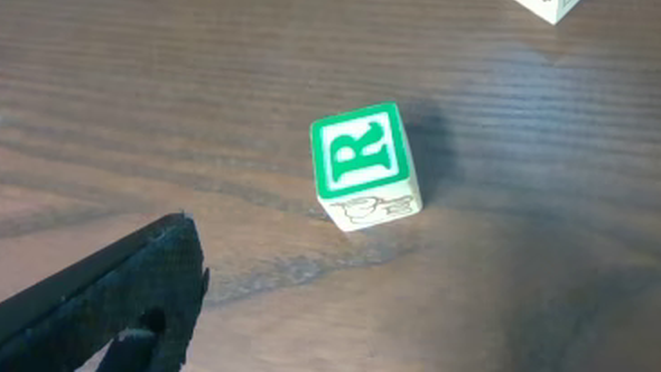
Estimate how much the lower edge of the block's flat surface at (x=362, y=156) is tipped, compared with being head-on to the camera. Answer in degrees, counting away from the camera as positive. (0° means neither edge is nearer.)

-24

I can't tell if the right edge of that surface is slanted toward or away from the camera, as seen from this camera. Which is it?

toward

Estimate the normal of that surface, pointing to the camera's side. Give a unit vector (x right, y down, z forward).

(-0.26, -0.35, -0.90)

